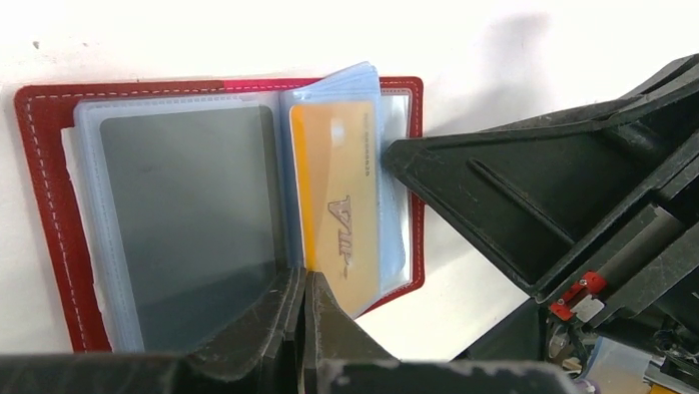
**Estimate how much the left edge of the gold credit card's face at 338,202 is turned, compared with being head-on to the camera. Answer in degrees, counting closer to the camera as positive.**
45

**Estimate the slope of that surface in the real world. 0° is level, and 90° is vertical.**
5°

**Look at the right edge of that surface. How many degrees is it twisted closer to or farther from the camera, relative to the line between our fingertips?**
farther from the camera by 43°

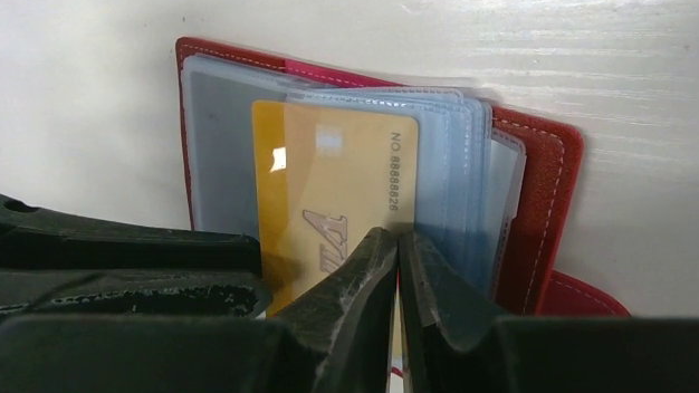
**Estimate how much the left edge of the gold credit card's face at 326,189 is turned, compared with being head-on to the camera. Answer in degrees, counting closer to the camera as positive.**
-37

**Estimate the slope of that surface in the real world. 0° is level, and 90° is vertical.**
7°

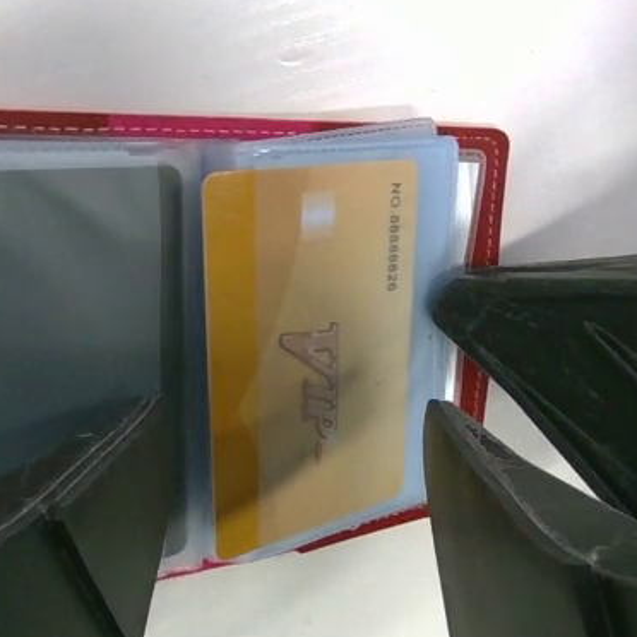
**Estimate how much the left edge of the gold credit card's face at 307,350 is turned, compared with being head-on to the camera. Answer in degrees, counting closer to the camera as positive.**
32

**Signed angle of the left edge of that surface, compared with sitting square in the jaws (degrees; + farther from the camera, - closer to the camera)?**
-32

